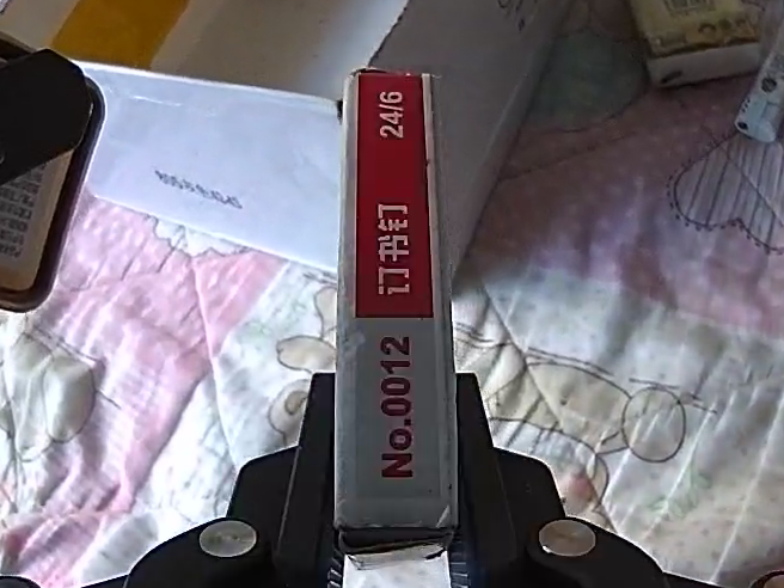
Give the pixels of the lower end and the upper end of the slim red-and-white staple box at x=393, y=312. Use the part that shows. x=399, y=553 and x=387, y=70
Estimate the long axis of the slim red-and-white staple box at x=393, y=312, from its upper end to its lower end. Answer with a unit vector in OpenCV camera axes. (0.02, 0.92, -0.40)
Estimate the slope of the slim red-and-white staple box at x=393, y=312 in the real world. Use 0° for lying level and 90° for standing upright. 4 degrees.
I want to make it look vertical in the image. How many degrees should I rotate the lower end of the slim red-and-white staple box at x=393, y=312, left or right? Turn it 1 degree left.
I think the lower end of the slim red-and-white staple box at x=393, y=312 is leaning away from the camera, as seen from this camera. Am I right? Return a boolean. False
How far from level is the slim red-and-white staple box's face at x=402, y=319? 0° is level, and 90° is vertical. 21 degrees.
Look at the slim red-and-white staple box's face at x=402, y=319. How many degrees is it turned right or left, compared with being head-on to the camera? 5 degrees right.
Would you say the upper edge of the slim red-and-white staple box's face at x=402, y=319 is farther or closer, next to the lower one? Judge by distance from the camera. Farther.
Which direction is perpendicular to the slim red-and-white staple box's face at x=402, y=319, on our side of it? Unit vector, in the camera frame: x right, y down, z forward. (0.08, -0.39, -0.92)
